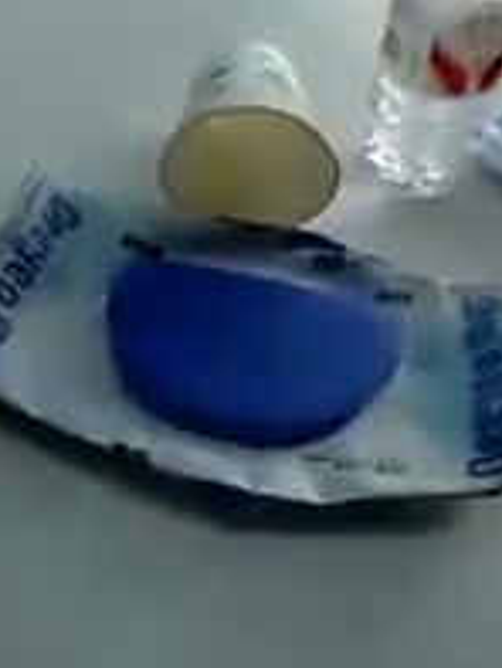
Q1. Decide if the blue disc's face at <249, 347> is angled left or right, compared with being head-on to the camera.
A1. Right

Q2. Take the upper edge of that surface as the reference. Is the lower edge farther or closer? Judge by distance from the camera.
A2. Closer

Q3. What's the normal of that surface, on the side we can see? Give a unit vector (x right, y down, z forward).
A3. (0.13, -0.62, -0.77)

